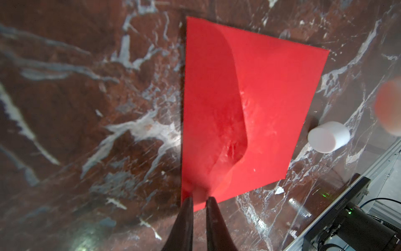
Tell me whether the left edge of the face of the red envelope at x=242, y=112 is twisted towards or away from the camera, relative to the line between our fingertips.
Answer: towards
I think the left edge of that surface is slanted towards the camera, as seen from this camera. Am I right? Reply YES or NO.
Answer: YES
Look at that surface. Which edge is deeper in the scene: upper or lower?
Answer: lower
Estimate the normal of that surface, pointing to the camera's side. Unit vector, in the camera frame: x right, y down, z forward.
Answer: (0.42, 0.34, -0.84)
